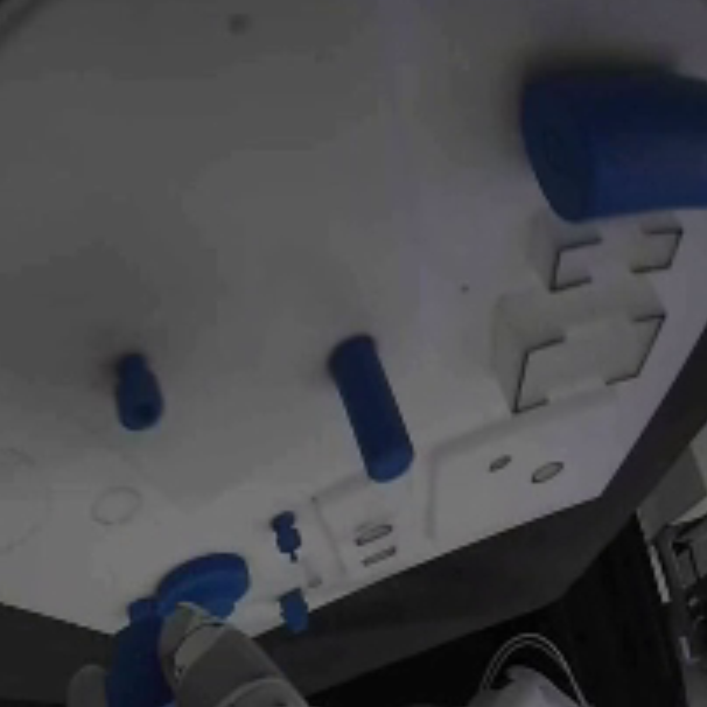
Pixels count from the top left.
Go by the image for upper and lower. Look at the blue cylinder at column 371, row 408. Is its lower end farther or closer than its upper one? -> closer
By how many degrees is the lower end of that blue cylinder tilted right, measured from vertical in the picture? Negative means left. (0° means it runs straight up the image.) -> 20
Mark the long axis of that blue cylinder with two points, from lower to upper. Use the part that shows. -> column 395, row 477 and column 345, row 341
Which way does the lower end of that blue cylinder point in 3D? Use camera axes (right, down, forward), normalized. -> (0.36, 0.75, -0.55)
